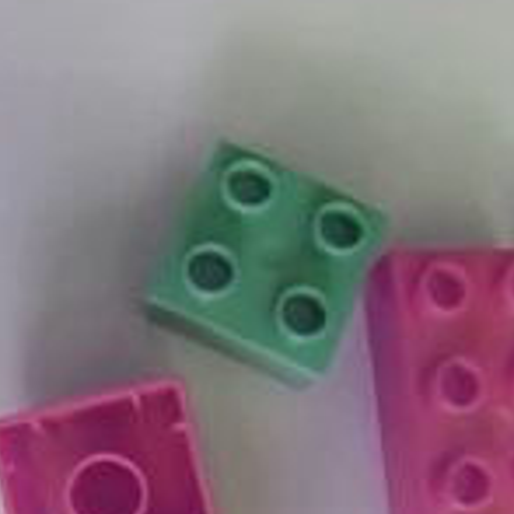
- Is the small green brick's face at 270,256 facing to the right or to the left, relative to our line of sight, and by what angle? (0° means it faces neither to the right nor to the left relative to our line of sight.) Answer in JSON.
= {"direction": "right", "degrees": 12}
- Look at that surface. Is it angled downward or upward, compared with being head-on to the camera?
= Up.
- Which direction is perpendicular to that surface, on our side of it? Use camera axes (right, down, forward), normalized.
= [0.17, -0.30, -0.94]
